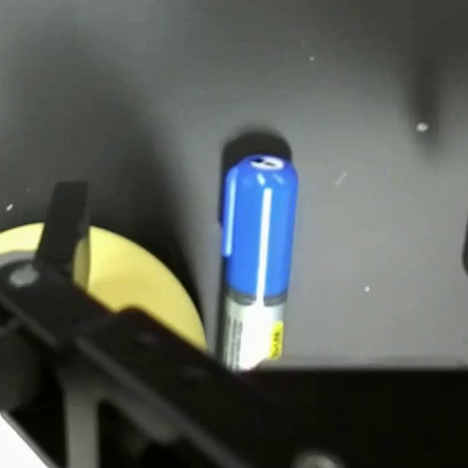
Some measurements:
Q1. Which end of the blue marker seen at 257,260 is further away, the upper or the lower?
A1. the lower end

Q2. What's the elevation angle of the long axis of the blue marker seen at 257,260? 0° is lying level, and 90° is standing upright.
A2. 6 degrees

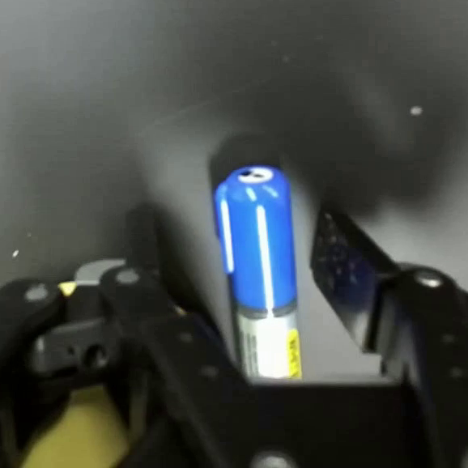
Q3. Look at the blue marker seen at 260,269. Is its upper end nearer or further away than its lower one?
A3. nearer

